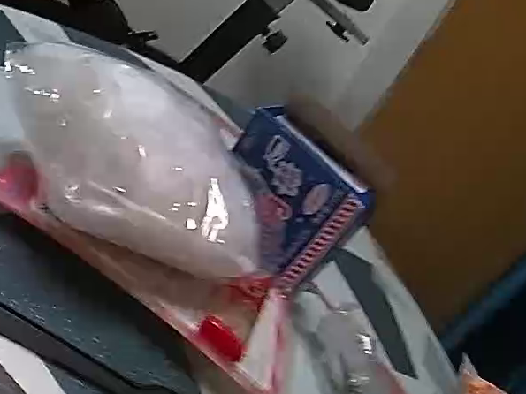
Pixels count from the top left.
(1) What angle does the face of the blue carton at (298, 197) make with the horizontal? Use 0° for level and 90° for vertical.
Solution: 89°
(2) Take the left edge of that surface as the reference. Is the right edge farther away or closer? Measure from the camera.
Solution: closer
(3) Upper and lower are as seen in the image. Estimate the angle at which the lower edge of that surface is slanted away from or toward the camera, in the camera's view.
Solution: away from the camera by 4°
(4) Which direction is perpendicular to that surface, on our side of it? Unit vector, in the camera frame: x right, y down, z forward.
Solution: [-0.35, 0.08, -0.93]
